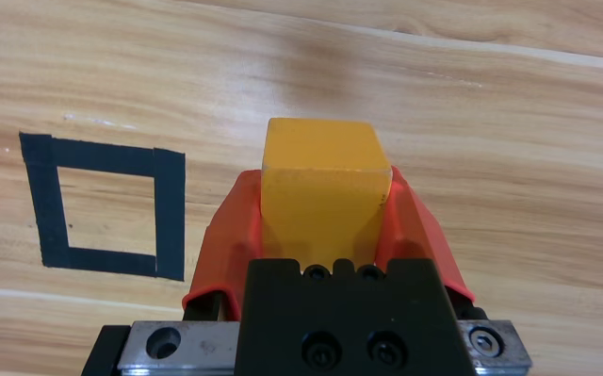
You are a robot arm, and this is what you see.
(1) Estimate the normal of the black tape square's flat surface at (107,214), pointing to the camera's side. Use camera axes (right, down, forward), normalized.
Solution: x=-0.01, y=0.47, z=-0.88
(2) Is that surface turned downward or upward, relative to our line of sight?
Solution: down
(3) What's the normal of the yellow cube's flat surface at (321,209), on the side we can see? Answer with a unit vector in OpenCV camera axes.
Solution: x=0.04, y=0.52, z=-0.85
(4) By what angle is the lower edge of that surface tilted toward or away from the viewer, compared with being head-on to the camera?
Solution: 35 degrees away
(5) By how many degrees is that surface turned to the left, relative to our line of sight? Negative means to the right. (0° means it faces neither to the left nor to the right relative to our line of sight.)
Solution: -6
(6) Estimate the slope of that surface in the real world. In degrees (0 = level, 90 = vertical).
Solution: 4 degrees
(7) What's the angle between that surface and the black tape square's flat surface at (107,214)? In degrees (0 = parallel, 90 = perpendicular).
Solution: 4 degrees
